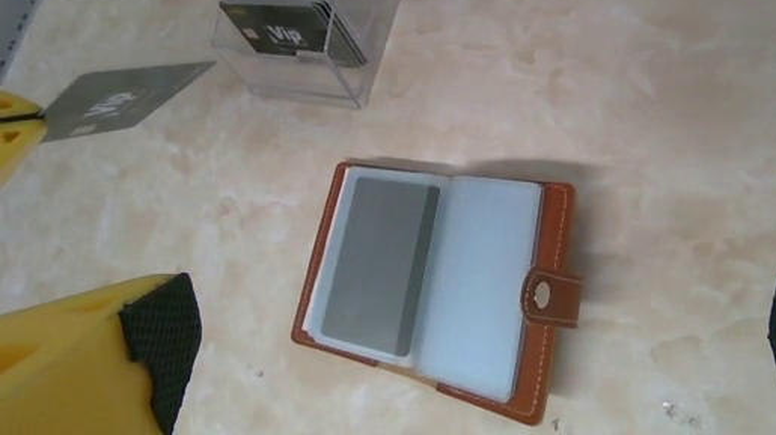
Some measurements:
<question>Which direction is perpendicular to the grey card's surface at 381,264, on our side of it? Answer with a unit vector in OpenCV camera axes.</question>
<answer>(-0.53, -0.16, -0.83)</answer>
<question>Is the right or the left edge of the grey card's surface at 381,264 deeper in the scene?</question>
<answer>The left edge.</answer>
